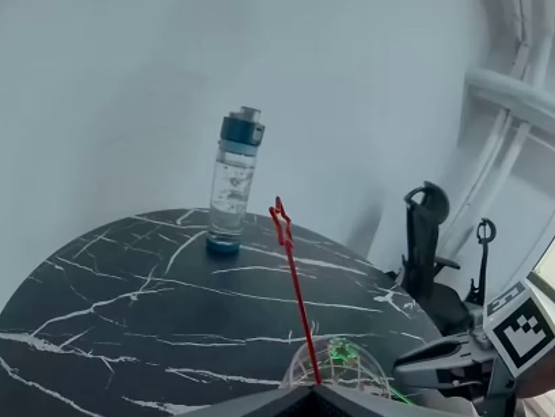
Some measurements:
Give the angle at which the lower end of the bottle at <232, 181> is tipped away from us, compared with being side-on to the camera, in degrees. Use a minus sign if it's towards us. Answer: 14
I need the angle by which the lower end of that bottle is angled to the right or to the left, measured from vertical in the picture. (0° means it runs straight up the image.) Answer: Left by 10 deg.
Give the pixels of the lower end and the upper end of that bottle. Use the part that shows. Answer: <223, 252> and <247, 107>
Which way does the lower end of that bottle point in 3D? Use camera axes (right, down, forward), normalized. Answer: (-0.24, 0.93, 0.29)
